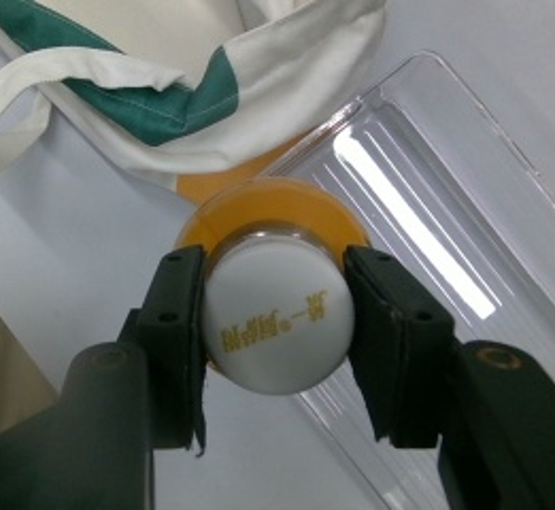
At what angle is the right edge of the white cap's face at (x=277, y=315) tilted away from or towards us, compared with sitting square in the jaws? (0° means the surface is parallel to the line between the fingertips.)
0 deg.
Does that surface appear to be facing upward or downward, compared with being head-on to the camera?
Downward.
